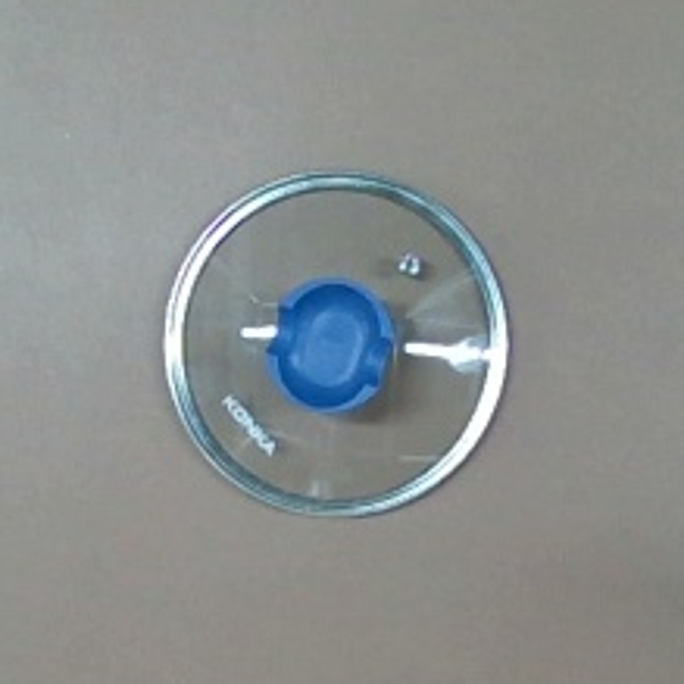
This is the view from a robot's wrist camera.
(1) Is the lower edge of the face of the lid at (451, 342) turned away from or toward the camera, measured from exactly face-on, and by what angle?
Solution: 2 degrees toward.
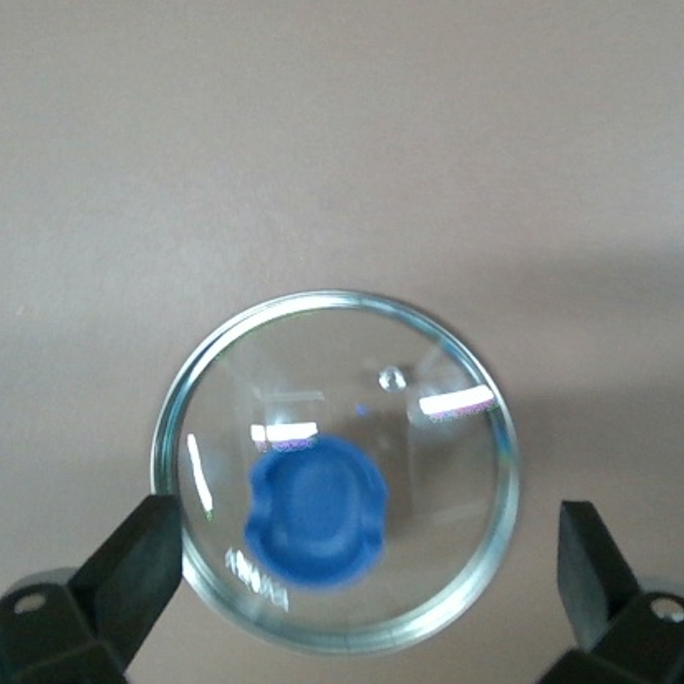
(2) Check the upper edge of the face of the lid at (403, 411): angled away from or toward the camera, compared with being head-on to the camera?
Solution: Toward.
